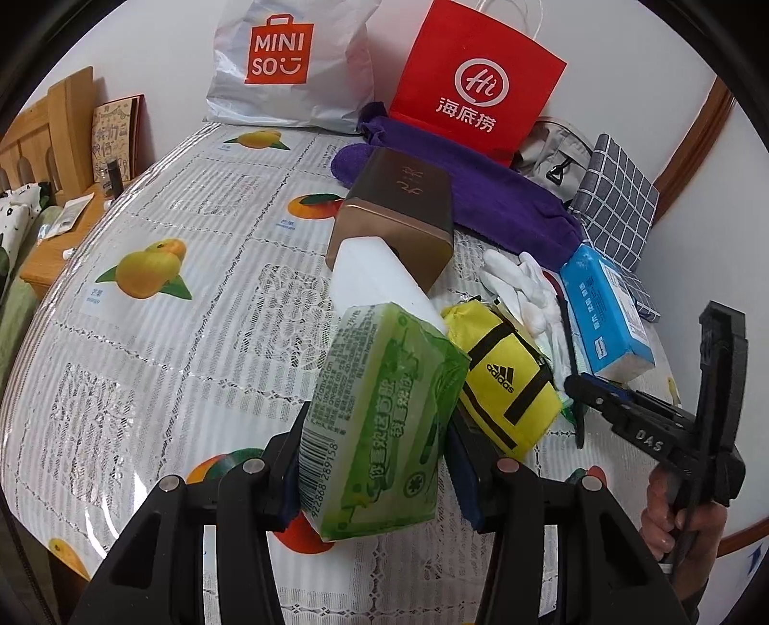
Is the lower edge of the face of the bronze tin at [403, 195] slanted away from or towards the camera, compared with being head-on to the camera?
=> towards the camera
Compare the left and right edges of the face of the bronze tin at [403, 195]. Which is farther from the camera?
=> the right edge
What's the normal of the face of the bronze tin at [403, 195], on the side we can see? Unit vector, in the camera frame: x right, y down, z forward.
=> x=0.30, y=-0.56, z=-0.77
